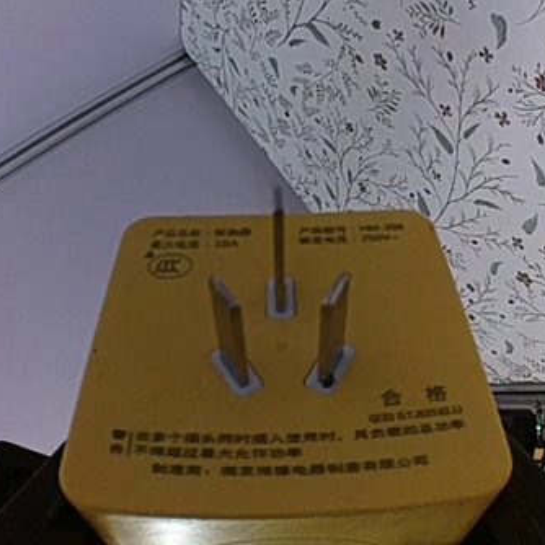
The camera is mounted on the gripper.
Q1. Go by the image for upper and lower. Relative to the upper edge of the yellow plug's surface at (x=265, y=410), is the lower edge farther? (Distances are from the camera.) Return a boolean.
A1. False

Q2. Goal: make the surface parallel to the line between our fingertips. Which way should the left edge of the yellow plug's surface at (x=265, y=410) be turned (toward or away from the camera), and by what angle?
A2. Turn it 1 degree away from the camera

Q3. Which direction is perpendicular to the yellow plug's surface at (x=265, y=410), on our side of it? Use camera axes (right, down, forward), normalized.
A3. [-0.01, -0.68, -0.74]

